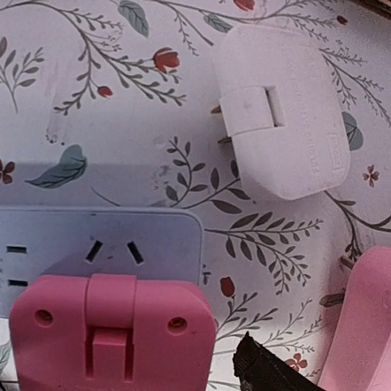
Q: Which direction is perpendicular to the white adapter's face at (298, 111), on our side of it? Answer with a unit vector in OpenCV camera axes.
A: (0.45, -0.02, -0.89)
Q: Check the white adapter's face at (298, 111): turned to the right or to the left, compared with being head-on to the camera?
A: Right
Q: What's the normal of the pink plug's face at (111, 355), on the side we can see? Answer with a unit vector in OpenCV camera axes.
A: (0.17, 0.07, -0.98)
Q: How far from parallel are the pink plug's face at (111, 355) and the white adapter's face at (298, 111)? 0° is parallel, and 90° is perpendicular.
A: 18°
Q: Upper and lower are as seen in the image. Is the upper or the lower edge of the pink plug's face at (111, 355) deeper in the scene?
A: Lower
